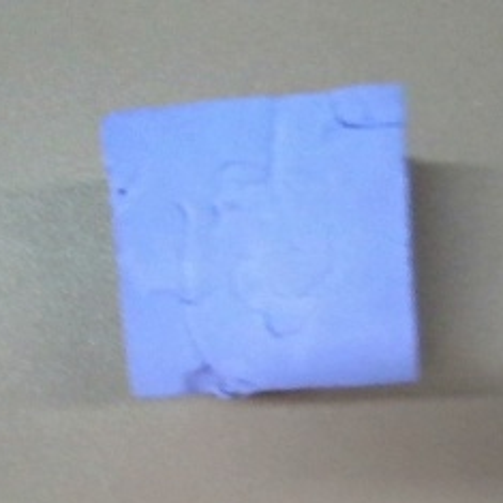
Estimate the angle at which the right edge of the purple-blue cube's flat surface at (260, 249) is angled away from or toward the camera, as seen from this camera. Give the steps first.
Normal (right, down, forward): x=-0.06, y=-0.16, z=-0.98
Result: toward by 3°
